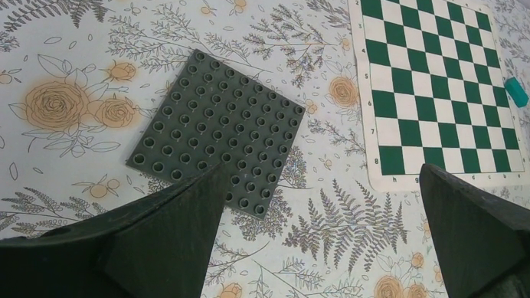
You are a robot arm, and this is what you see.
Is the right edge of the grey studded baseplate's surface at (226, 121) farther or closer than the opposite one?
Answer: Farther.
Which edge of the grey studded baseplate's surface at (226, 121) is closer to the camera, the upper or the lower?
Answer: Lower.
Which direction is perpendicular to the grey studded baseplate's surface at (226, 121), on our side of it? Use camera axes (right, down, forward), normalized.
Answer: x=0.32, y=-0.21, z=-0.92
